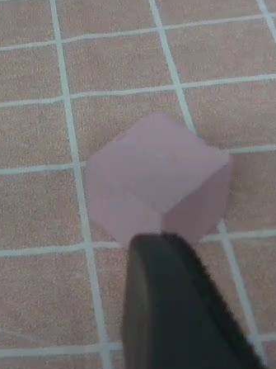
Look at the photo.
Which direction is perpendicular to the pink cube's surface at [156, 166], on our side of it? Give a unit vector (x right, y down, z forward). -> (0.02, -0.63, -0.78)
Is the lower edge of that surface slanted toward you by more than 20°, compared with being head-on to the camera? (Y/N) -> Y
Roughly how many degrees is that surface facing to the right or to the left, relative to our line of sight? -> 3° to the right
